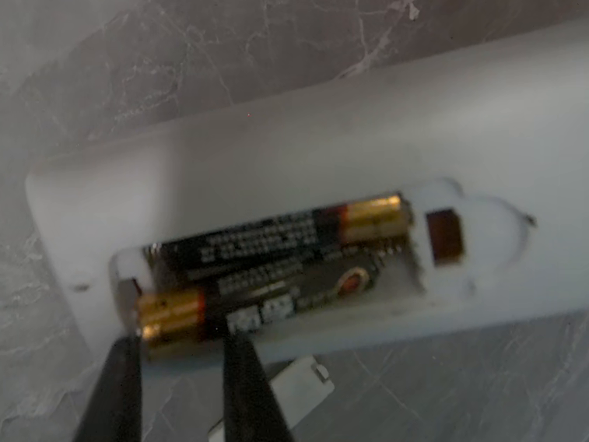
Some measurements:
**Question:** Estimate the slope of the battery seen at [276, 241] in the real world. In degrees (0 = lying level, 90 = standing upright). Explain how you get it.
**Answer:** Ends: left [146, 269]; right [411, 212]
Axis, right to left (right, down, forward): (-0.97, 0.22, 0.13)
Up: (0.44, 0.31, -0.84)
Result: 28 degrees

